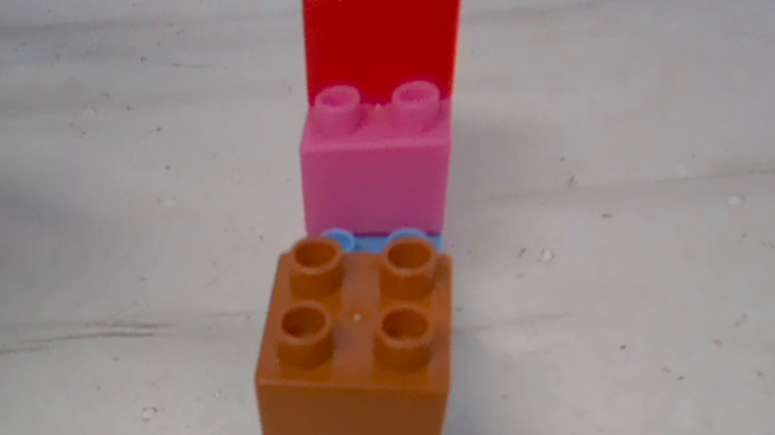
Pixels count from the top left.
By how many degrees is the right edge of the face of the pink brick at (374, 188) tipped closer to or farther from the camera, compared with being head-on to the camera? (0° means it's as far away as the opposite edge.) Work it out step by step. Normal (right, down, forward): x=-0.06, y=0.50, z=-0.86
Result: Closer by 4°.
